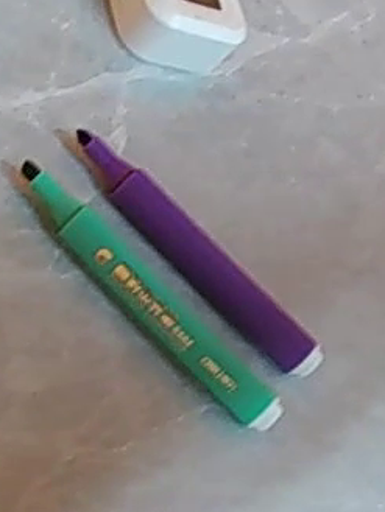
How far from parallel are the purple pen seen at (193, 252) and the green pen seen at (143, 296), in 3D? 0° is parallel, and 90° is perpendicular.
2°
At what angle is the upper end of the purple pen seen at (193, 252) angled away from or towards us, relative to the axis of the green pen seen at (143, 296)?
away by 2°
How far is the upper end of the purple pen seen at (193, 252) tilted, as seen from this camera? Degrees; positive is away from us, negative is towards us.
2
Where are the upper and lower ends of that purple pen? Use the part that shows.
(76, 133) and (312, 371)
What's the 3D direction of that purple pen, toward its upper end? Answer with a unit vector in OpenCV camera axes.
[-0.71, -0.70, 0.04]
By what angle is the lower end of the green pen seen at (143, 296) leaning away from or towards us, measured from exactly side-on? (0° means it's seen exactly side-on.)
0°
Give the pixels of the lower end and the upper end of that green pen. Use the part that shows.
(271, 424) and (20, 165)
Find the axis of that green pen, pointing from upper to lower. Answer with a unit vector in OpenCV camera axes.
[0.70, 0.72, 0.00]
